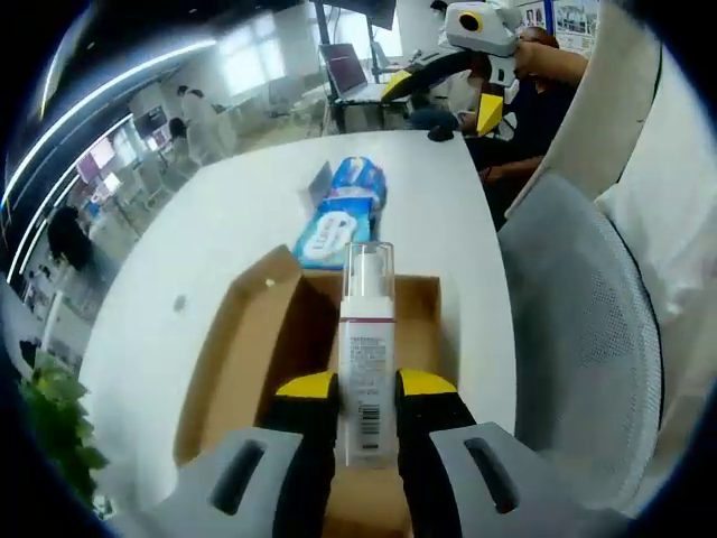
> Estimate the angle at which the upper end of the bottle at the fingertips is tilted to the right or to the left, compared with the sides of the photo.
1 degree to the left
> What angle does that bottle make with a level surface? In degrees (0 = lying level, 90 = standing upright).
17 degrees
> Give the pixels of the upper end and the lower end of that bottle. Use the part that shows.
[364, 242] and [369, 466]
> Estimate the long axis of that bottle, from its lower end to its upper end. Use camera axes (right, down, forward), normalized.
x=-0.01, y=-0.93, z=0.35
